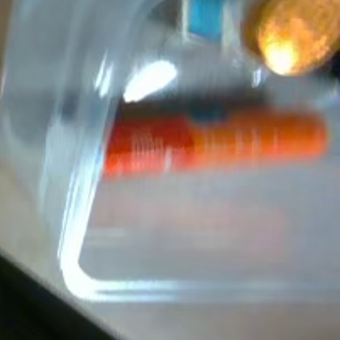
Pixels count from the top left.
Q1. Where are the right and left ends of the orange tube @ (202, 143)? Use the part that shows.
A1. (328, 131) and (100, 153)

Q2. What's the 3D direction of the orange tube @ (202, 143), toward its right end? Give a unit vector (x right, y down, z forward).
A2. [0.77, -0.13, 0.62]

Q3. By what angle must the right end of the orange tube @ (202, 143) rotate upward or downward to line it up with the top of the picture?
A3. Turn it downward by 5 degrees

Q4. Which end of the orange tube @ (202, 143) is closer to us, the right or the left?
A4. The left end

